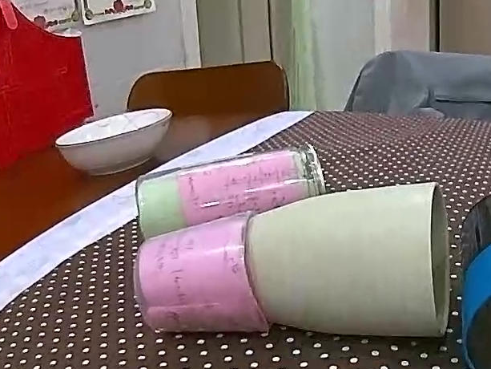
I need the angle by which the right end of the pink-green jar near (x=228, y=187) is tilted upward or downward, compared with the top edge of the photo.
13° upward
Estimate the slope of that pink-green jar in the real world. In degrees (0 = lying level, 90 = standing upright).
2°
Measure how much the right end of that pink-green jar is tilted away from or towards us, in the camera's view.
4° away from us
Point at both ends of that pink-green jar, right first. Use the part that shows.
(x=321, y=167) and (x=135, y=211)
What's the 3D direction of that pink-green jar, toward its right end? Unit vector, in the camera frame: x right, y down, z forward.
(0.97, -0.21, 0.11)
